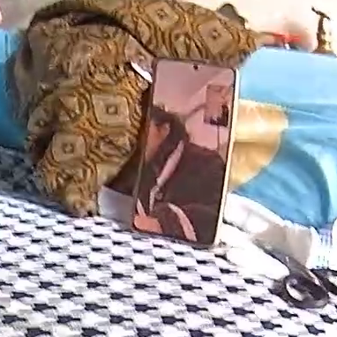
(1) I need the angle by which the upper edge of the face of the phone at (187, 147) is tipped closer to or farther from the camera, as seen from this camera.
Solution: 20 degrees farther from the camera
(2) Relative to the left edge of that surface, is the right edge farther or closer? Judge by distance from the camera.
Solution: closer
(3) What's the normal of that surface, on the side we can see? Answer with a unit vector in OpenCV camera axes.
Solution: [-0.18, -0.31, -0.93]
